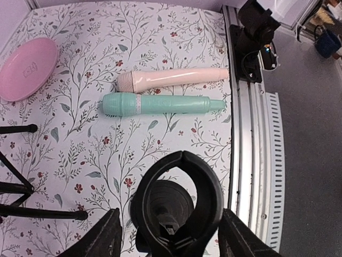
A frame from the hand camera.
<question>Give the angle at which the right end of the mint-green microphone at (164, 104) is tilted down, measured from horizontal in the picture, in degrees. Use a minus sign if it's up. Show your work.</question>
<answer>Ends: right (225, 106); left (102, 104)
Result: 1</answer>
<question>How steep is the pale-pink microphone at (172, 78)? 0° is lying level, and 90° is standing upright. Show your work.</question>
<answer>Ends: right (228, 73); left (115, 85)
Axis, left to right (right, down, forward): [0.95, -0.18, 0.26]
Up: [0.08, -0.32, -0.94]
Result: 7 degrees</answer>
